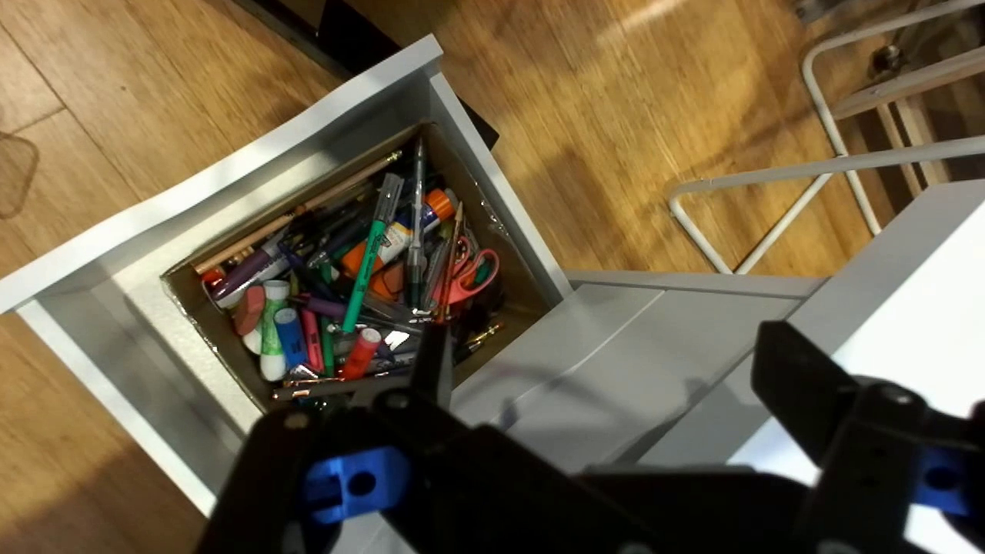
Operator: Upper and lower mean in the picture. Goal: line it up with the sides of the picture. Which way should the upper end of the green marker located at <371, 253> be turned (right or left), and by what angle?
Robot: turn it left by 18°
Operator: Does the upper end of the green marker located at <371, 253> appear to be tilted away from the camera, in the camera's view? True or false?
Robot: true
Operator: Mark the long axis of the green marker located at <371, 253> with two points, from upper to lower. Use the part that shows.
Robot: <396, 175> and <346, 332>
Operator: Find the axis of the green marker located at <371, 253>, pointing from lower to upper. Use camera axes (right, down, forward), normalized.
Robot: (0.25, -0.94, 0.22)
